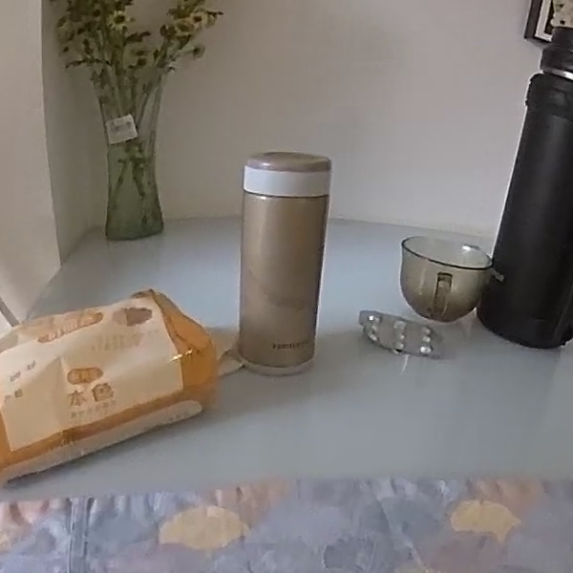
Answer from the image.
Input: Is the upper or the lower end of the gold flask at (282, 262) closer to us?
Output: Upper
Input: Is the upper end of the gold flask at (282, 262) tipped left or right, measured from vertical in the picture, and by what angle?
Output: 2° right
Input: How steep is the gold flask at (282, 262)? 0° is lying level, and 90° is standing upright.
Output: 88°
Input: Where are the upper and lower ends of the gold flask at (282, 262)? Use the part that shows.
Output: (287, 152) and (278, 374)
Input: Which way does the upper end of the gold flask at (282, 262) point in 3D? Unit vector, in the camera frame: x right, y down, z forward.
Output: (0.03, -0.93, -0.38)
